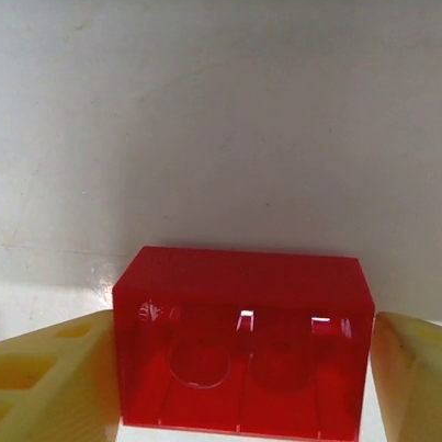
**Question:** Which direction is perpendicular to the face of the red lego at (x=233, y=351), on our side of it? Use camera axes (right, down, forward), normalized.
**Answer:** x=-0.13, y=0.32, z=-0.94

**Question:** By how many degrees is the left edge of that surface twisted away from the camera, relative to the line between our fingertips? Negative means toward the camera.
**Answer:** 4

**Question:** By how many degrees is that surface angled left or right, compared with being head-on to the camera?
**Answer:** 7 degrees left.

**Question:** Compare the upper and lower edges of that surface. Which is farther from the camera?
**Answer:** Lower.

